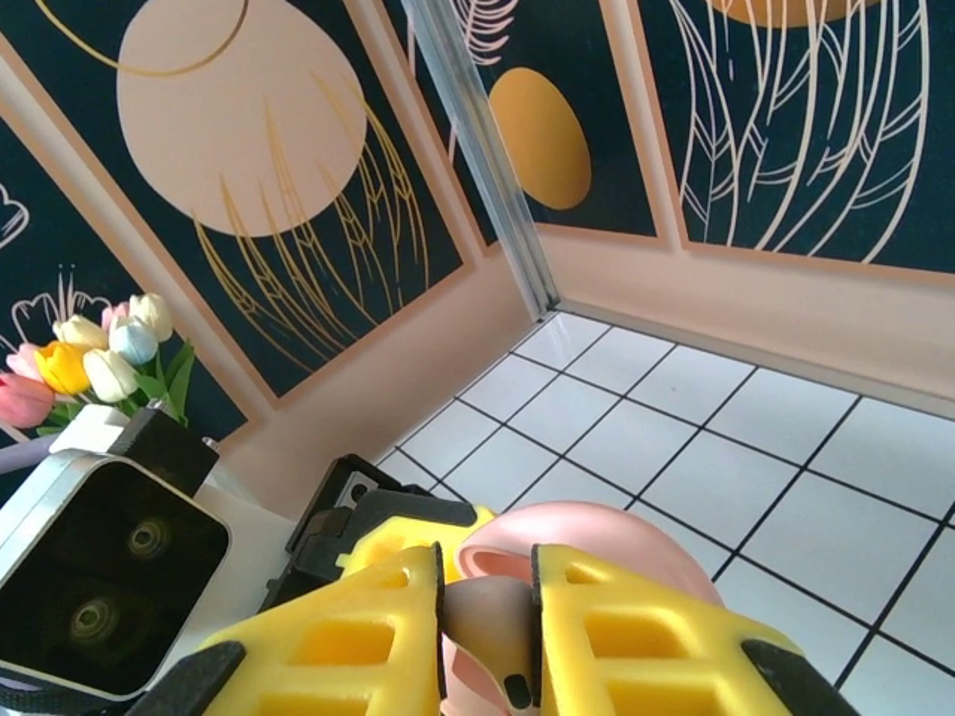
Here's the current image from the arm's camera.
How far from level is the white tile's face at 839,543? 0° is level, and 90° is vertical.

0°

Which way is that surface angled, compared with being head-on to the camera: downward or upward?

Up

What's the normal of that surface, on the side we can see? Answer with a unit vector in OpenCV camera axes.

[-0.38, -0.76, -0.53]

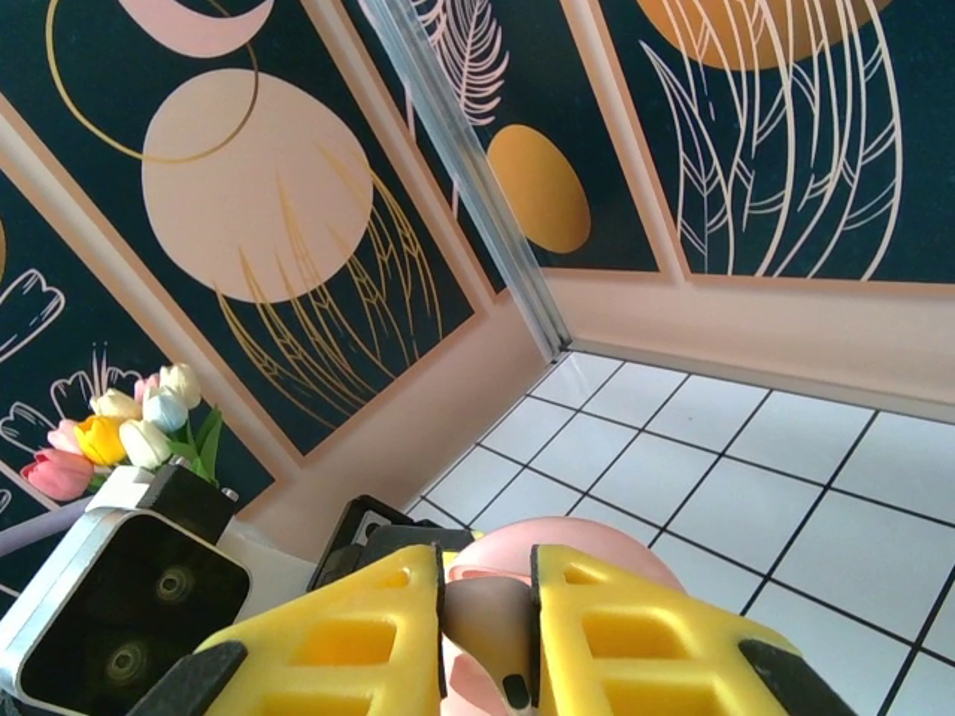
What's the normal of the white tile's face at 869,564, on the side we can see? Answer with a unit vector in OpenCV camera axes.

[-0.45, -0.77, -0.45]

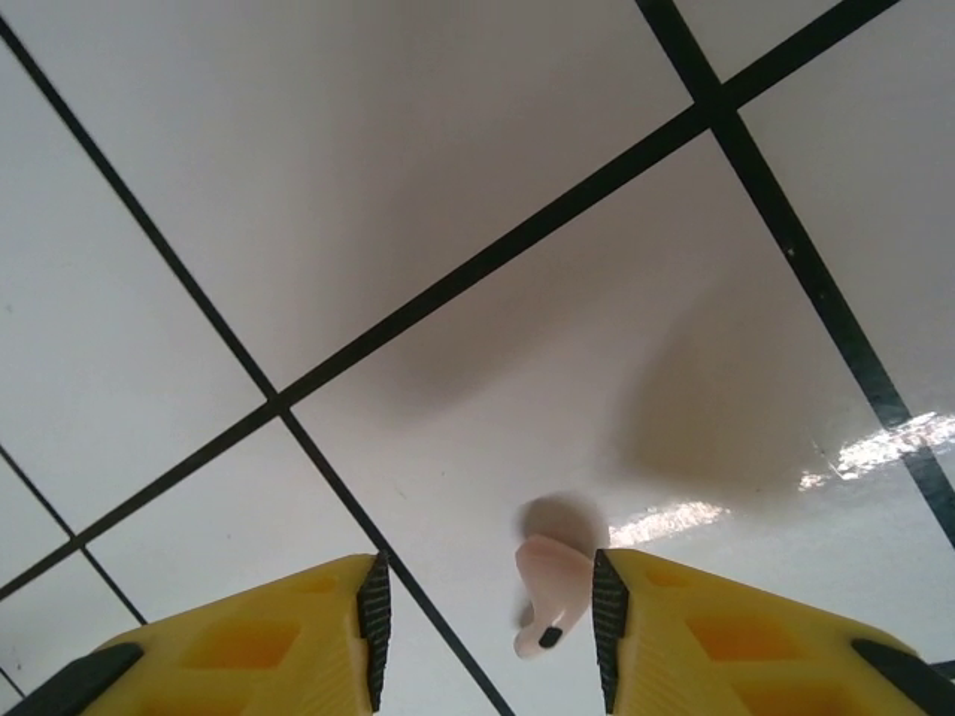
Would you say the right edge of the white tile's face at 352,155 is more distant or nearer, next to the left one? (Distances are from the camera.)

Nearer

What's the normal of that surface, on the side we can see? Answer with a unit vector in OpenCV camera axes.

[-0.33, 0.35, -0.88]

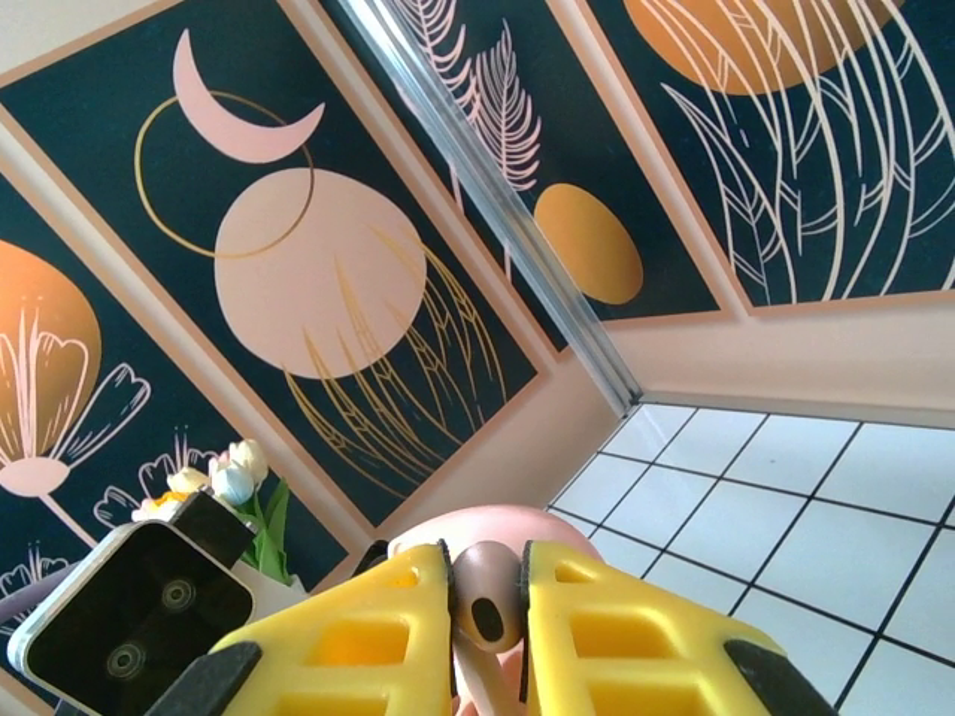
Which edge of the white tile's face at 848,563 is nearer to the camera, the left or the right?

Right

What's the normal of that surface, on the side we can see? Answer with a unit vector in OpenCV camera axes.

[-0.57, -0.77, -0.28]

